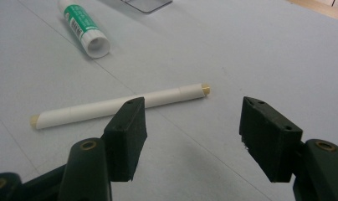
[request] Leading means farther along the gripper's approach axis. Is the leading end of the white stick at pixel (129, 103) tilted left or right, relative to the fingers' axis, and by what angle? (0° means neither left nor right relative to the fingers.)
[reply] 75° right
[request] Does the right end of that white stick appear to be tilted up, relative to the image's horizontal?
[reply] Yes
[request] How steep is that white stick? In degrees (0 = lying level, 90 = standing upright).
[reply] 0°
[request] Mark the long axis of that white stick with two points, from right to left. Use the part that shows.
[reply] (209, 88) and (30, 121)
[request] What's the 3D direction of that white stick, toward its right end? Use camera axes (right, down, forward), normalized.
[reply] (0.97, -0.19, 0.17)
